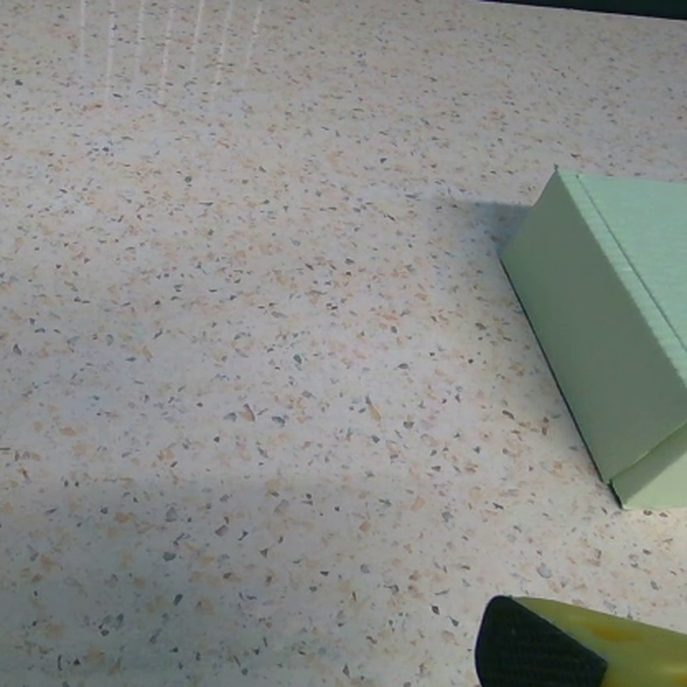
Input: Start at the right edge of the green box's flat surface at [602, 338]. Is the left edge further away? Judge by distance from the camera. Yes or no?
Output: yes
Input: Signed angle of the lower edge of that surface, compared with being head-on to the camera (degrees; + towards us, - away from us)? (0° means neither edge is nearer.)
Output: 5
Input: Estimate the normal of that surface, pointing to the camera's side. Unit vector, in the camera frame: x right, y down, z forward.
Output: x=-0.95, y=-0.04, z=-0.31
